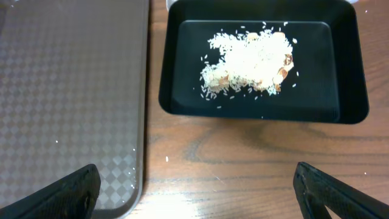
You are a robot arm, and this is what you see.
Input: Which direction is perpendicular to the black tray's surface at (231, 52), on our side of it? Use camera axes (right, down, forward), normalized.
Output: [-0.07, -0.22, -0.97]
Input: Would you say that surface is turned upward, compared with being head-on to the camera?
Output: Yes
